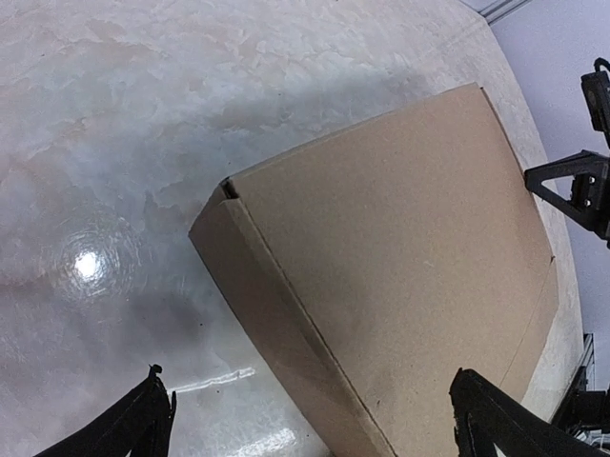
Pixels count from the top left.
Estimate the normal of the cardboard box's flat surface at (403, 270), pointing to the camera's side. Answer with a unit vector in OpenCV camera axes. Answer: [0.52, -0.20, -0.83]
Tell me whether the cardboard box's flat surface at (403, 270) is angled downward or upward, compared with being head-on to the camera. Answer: Up.
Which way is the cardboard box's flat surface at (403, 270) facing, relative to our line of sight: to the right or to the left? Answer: Right.
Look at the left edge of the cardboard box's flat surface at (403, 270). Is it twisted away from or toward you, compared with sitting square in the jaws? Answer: Toward.
